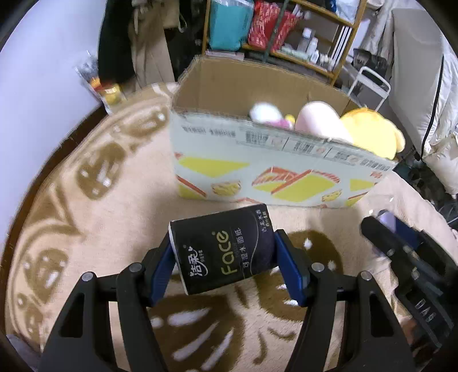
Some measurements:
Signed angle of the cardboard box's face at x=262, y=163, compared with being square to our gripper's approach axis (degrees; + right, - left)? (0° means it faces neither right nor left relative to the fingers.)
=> -1
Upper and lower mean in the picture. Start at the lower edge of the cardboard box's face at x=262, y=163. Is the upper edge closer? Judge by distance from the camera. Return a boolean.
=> True
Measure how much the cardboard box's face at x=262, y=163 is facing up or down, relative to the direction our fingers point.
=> Down by 42 degrees.
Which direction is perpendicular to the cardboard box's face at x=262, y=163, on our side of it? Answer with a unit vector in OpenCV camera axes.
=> [0.00, 0.84, -0.54]
